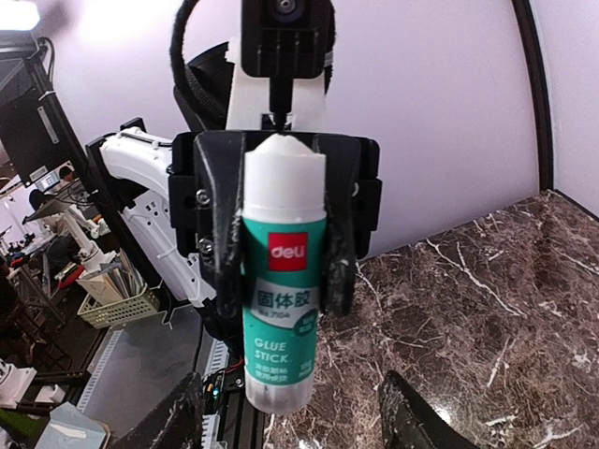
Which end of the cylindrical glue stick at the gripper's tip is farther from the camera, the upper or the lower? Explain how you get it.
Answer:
Ends: upper (287, 135); lower (278, 413)
Axis, lower to upper (right, down, forward): x=0.04, y=-0.96, z=-0.26
Result: the lower end
